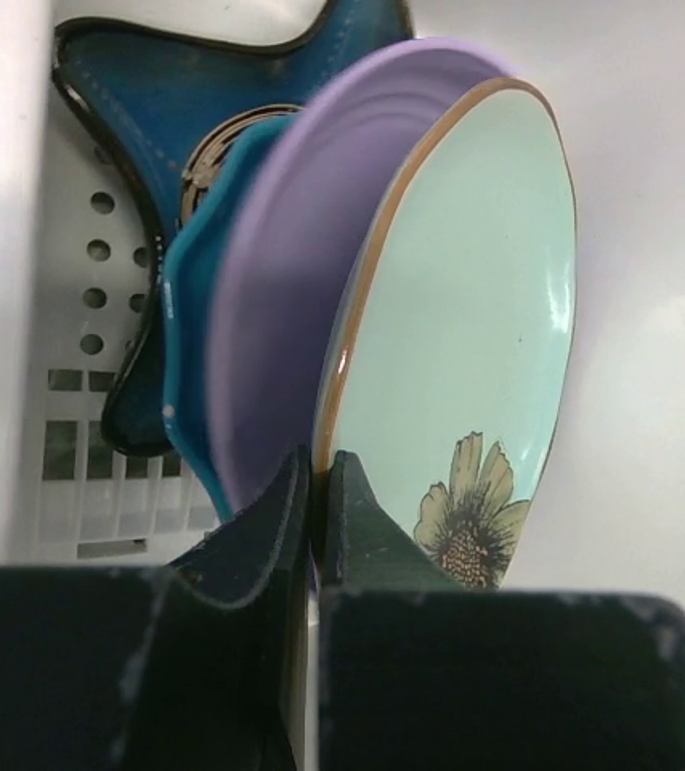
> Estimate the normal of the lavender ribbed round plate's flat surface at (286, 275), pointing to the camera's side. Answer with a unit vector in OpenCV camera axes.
[0.68, 0.15, -0.71]
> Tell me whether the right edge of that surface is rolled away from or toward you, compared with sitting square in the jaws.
Away
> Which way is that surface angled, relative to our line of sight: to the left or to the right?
Right
